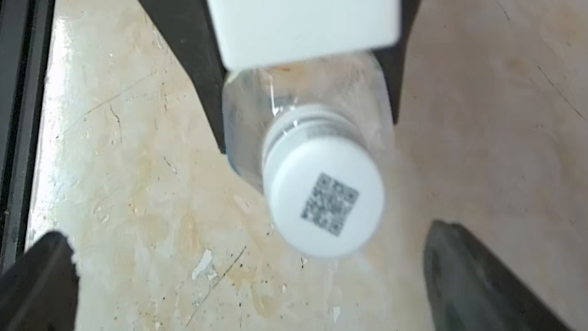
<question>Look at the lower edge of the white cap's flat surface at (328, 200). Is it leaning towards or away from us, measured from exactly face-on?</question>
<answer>Away</answer>
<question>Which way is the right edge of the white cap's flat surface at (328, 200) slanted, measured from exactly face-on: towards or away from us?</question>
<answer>Away</answer>
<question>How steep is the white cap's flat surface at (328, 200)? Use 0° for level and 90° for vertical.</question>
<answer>29 degrees</answer>
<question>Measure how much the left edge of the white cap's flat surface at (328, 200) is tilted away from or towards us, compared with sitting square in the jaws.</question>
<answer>0 degrees</answer>
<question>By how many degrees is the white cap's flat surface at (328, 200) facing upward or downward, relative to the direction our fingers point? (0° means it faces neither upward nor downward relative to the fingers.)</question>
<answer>22 degrees up</answer>
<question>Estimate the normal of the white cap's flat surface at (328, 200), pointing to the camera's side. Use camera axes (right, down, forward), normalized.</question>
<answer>x=0.08, y=0.40, z=-0.91</answer>
